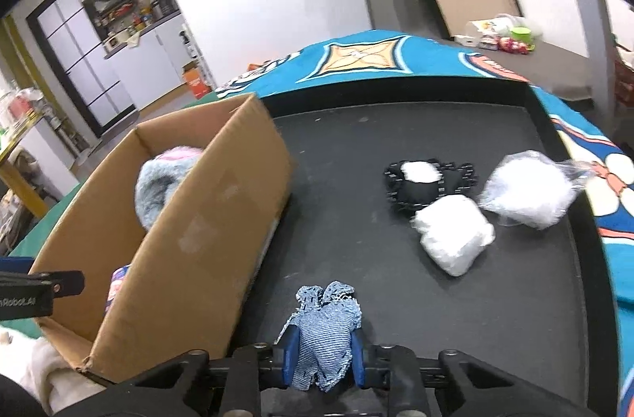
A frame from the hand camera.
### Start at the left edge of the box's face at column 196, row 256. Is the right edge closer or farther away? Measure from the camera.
farther away

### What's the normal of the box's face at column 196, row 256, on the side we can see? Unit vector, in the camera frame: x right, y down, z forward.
[0.90, -0.03, -0.44]

